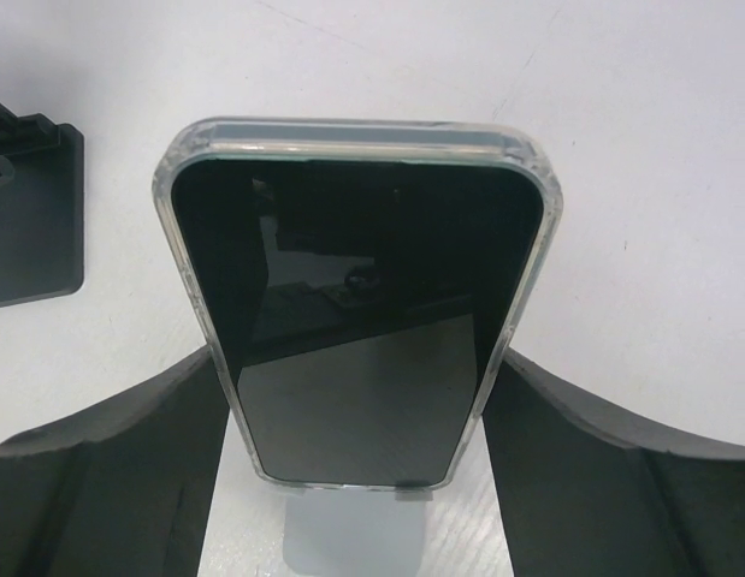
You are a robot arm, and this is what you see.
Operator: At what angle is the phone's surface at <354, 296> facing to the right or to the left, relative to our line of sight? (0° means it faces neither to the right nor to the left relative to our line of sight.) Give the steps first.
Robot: Normal (right, down, forward): x=-0.04, y=0.72, z=-0.69
Result: Left by 5 degrees.
